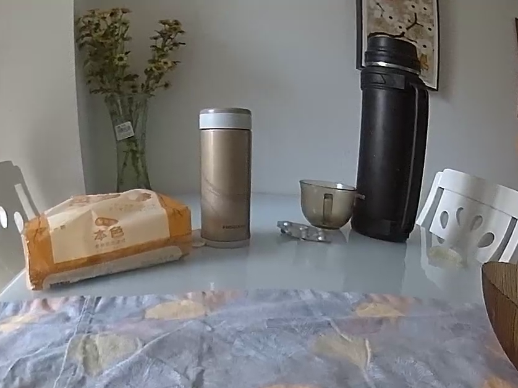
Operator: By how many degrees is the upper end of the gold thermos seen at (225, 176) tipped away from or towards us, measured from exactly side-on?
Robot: 5 deg towards
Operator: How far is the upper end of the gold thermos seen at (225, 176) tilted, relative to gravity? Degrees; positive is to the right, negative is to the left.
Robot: -2
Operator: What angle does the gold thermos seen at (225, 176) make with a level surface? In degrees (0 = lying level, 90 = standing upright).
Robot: 88 deg
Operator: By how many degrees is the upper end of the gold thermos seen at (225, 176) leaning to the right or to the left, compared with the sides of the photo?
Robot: 1 deg left
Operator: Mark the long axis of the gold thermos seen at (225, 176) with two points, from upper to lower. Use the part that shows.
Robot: (223, 107) and (226, 246)
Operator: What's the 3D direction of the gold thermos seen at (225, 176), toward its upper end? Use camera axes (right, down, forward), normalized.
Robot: (0.02, -0.99, -0.13)
